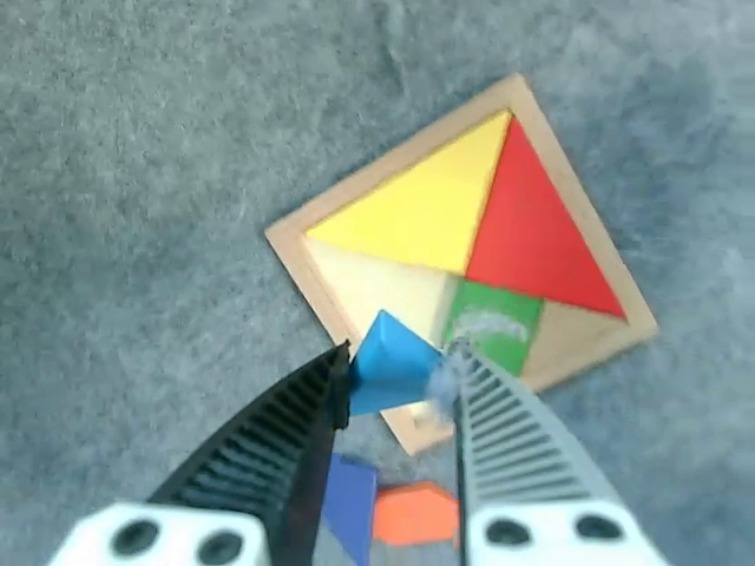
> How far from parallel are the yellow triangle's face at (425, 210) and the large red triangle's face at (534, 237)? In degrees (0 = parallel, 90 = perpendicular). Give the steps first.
Normal (right, down, forward): [-0.12, 0.19, -0.97]
Other normal: [-0.09, 0.20, -0.98]
Result: 1°
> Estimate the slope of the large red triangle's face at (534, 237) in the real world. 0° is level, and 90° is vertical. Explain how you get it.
Normal (right, down, forward): [-0.09, 0.20, -0.98]
Up: [-0.11, 0.21, -0.97]
Result: 1°
